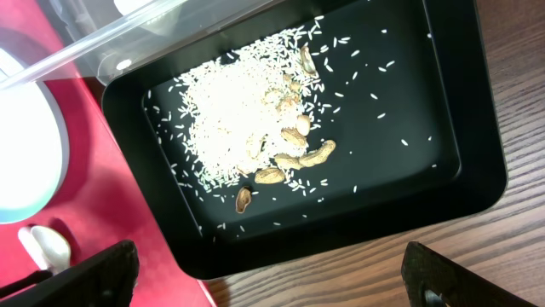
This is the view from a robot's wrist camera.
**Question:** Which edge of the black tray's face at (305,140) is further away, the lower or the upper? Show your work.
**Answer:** Normal (right, down, forward): (-0.11, 0.26, -0.96)
Result: The lower edge.

